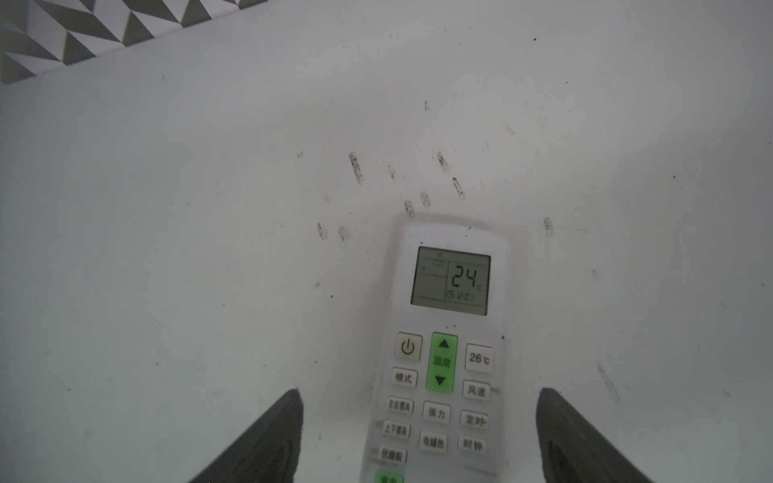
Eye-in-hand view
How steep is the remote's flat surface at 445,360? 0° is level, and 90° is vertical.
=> 2°
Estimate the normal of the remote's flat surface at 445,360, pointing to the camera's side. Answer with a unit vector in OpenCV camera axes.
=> (-0.16, -0.35, -0.92)
